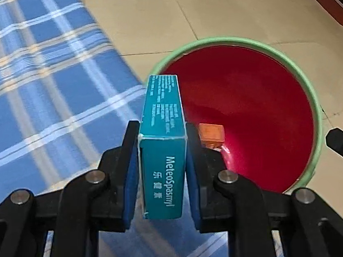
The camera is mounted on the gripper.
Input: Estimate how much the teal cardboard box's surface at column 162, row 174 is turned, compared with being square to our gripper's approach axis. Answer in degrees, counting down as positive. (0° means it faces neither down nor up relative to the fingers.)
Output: -6
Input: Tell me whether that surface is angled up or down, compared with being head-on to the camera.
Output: Down
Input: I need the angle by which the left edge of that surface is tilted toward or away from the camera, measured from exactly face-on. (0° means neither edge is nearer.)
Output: 2° toward the camera
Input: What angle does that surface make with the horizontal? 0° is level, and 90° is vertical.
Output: 51°
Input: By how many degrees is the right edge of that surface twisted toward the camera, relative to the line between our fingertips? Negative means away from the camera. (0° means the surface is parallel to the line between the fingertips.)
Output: -2
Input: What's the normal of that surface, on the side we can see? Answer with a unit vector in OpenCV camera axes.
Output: x=0.07, y=0.40, z=-0.92
